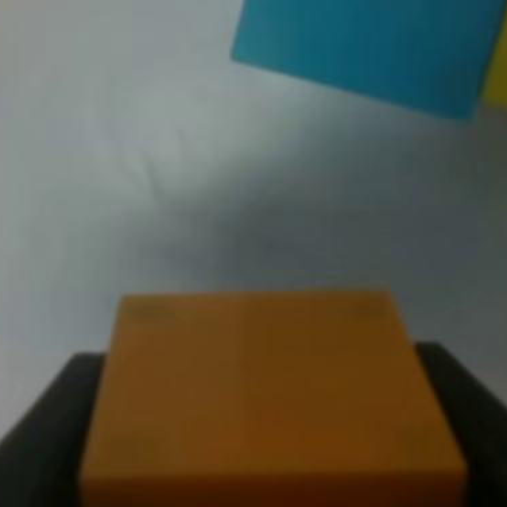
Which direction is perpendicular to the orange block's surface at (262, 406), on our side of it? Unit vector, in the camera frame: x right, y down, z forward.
x=0.02, y=-0.88, z=-0.48
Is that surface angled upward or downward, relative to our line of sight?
up
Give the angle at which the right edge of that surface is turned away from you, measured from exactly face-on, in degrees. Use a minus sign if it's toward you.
2
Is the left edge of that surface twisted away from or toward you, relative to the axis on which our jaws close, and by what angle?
0 degrees
